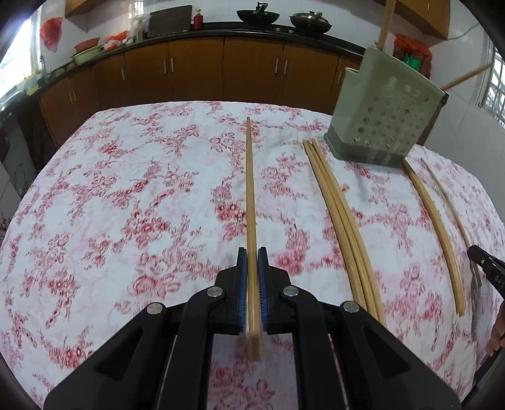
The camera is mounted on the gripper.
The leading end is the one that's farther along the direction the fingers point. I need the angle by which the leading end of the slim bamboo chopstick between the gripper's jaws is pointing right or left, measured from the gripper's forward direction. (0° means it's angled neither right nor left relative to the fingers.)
Left by 2 deg.
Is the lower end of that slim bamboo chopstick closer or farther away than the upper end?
Closer.
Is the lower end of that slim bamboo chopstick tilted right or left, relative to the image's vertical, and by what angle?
Right by 2 deg.
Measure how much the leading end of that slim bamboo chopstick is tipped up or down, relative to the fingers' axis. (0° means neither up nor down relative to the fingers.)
Up by 33 deg.
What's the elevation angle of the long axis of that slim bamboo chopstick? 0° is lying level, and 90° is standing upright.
3 deg.
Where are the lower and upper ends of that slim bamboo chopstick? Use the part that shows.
255,361 and 247,117
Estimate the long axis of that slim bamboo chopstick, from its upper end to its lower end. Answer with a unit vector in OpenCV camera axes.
[0.03, 0.75, -0.66]
